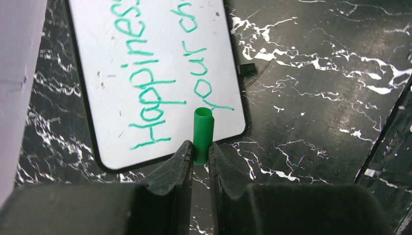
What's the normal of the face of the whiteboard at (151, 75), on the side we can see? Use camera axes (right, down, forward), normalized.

[0.56, -0.09, -0.82]

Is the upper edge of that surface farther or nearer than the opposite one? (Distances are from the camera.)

farther

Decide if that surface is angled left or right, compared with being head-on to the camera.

right

